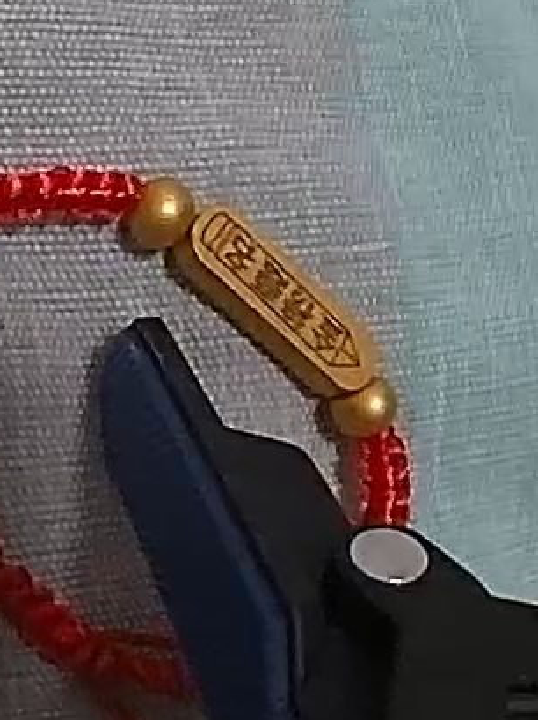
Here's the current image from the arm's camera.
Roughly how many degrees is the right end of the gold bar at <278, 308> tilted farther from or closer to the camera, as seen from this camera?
14° farther
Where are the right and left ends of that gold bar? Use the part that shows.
<369, 386> and <185, 231>
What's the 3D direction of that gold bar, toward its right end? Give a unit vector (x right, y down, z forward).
x=0.74, y=0.62, z=0.26
